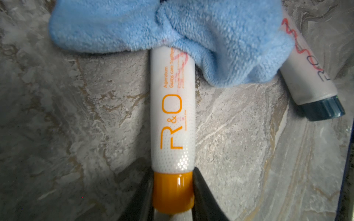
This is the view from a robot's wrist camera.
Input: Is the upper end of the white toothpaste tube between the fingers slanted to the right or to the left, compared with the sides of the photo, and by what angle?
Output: right by 1°
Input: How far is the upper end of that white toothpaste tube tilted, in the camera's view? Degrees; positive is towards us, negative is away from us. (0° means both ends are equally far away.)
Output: -7
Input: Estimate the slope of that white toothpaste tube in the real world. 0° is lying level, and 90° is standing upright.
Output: 1°
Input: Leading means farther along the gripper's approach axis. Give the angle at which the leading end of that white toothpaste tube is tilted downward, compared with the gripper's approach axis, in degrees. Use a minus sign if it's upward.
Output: -51
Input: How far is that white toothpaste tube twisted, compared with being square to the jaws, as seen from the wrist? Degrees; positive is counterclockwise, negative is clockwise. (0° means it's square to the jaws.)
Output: -1
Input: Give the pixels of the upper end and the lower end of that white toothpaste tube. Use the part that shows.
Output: (174, 46) and (172, 214)
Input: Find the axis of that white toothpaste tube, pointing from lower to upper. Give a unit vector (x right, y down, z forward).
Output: x=0.01, y=-0.98, z=0.19
